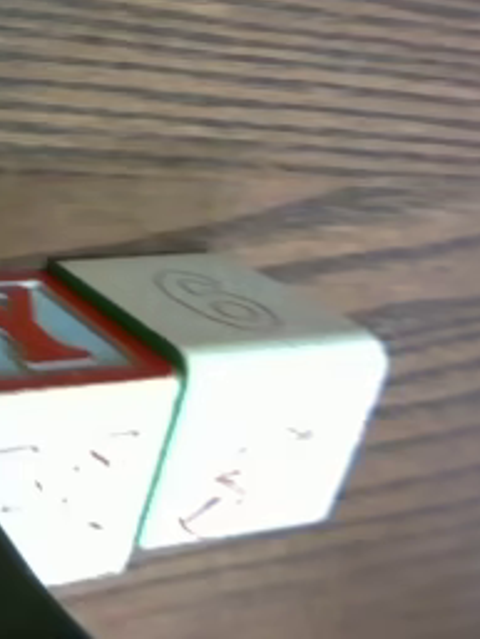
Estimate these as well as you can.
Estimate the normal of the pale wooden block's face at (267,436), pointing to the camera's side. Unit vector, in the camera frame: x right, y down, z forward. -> [0.66, 0.42, -0.62]
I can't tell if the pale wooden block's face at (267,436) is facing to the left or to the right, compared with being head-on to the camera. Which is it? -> To the right
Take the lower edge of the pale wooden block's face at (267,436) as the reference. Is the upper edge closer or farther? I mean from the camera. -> Closer
